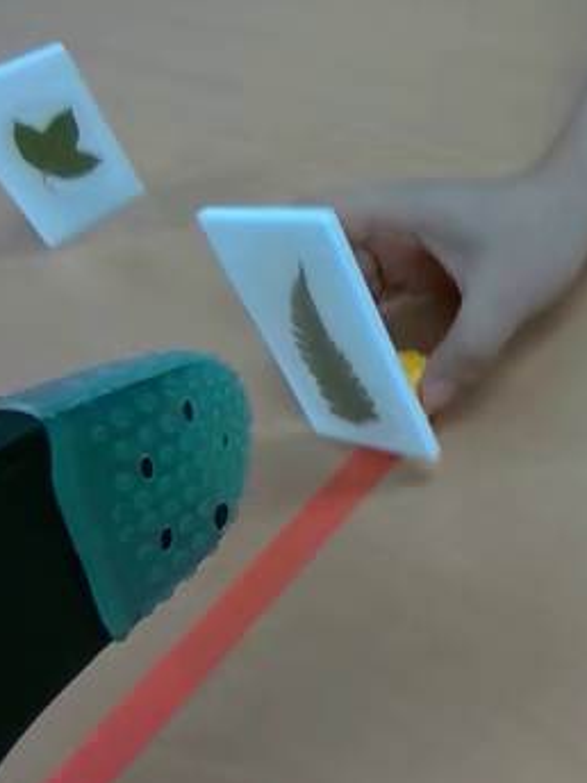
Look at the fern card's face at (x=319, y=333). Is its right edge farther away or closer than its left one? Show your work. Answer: Normal (right, down, forward): (-0.59, 0.64, -0.50)
Result: Closer
